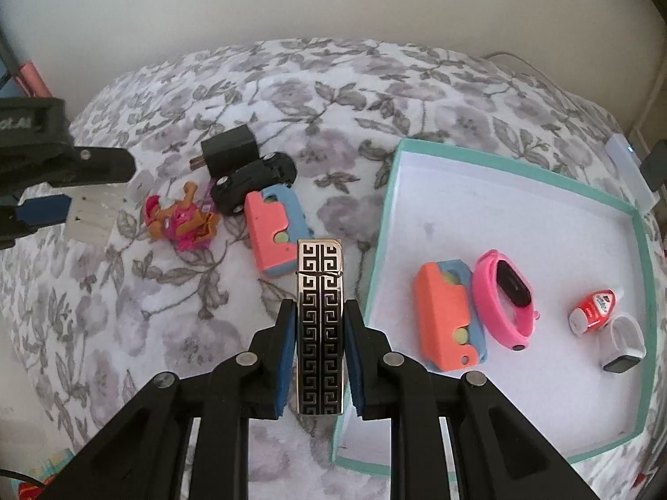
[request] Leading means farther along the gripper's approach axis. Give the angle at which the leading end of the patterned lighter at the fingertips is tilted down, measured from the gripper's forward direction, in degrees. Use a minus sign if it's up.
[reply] -60
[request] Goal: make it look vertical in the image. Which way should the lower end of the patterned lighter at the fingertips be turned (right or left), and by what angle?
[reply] Turn it 1° left.
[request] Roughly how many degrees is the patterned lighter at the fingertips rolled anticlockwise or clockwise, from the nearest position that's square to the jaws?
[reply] 1° anticlockwise.
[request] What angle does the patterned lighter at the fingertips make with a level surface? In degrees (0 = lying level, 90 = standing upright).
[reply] 12°.
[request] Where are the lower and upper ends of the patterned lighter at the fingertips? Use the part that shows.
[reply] (321, 414) and (319, 239)
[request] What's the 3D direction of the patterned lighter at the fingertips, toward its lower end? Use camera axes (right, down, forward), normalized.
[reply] [0.02, 0.98, -0.21]
